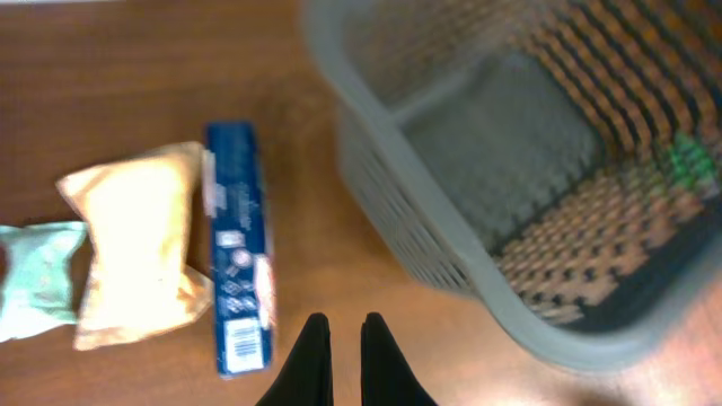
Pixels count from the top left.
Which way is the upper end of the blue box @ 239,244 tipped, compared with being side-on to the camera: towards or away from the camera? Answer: Away from the camera
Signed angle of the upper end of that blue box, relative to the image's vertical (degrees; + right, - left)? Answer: -5
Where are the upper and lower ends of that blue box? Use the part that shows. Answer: 228,122 and 252,372
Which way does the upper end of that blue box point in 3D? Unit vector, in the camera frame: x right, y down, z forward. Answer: x=-0.16, y=-0.96, z=0.22
